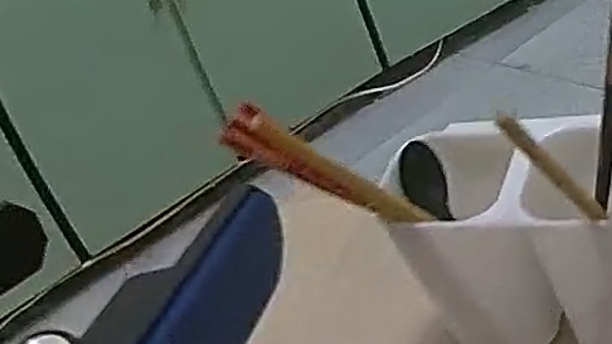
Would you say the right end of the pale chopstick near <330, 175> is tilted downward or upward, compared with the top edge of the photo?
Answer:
downward
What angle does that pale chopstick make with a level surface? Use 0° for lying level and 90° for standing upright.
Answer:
57°
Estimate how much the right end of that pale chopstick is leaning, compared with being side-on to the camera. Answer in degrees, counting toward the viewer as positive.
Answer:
-28
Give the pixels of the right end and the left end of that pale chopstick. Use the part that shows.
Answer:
<433, 226> and <229, 120>
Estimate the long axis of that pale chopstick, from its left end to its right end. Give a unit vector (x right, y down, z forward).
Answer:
[0.80, 0.40, 0.44]
